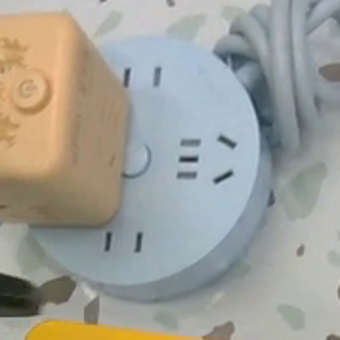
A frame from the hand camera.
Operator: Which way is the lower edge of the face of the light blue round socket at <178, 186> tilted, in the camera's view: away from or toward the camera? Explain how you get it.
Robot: Normal (right, down, forward): (-0.25, -0.32, -0.91)
Result: toward the camera
